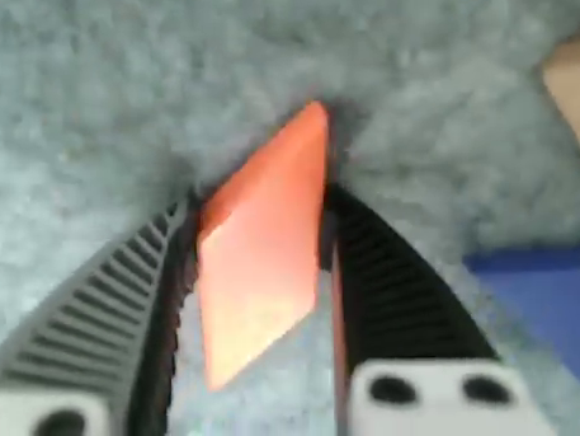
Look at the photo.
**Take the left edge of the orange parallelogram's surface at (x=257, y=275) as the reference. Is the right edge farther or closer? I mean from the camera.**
farther

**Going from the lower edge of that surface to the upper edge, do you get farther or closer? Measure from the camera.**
closer

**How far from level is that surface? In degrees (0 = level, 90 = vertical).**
6°

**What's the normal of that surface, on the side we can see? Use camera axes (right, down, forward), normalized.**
x=0.26, y=0.62, z=-0.74

